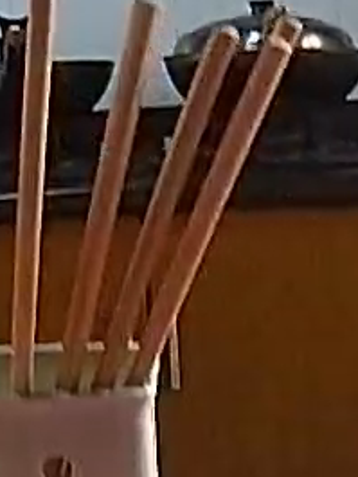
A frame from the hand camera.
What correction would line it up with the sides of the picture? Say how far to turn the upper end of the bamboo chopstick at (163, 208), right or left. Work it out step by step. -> Ends: upper (225, 28); lower (104, 390)
Result: turn it 18 deg left
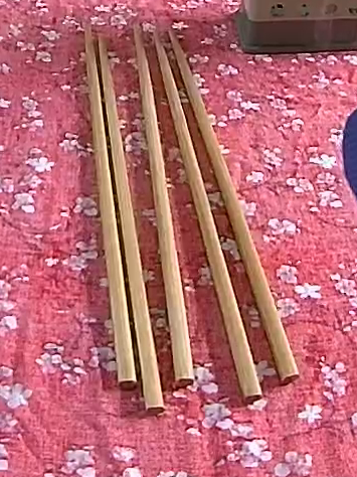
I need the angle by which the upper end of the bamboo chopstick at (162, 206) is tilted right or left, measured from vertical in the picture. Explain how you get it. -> Ends: upper (136, 26); lower (185, 385)
Result: 8 deg left
